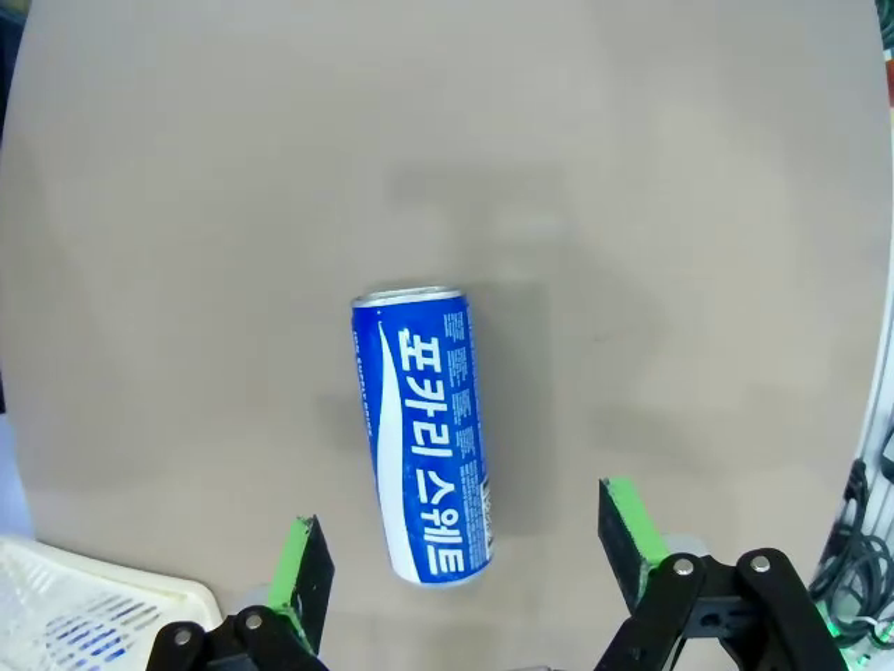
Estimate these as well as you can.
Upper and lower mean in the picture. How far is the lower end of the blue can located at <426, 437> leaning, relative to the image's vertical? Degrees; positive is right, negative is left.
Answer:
7
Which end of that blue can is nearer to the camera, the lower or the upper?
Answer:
The upper end
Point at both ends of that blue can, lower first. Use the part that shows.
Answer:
<445, 585> and <408, 288>
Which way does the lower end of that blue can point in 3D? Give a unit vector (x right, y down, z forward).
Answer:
x=0.10, y=0.98, z=0.18
